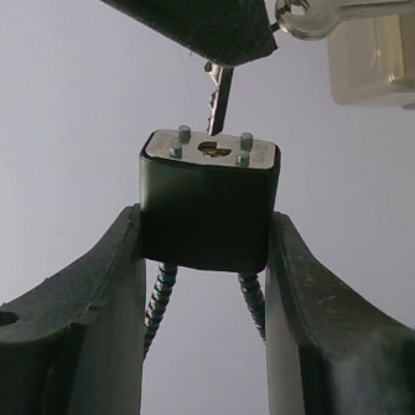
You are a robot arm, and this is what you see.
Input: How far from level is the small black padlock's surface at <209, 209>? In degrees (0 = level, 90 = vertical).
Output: 77°
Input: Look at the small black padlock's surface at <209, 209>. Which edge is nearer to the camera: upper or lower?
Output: the upper edge
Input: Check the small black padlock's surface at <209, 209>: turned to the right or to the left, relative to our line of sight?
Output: to the left
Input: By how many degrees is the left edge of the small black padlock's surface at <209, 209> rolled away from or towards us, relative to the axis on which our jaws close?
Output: 5° away from us
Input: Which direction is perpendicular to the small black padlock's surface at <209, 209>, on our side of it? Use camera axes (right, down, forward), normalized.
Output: (-0.15, 0.45, -0.88)
